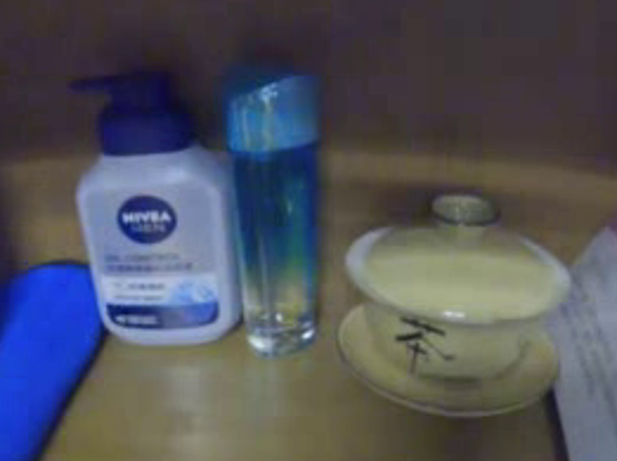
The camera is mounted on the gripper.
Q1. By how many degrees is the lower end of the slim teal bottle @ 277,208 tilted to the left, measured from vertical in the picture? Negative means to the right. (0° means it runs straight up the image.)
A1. -4

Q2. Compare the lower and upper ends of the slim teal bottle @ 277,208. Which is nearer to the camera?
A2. upper

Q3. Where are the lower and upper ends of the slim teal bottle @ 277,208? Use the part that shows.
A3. 285,353 and 267,66

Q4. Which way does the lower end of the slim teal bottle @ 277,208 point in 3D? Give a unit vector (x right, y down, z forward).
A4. [0.02, 0.89, 0.45]

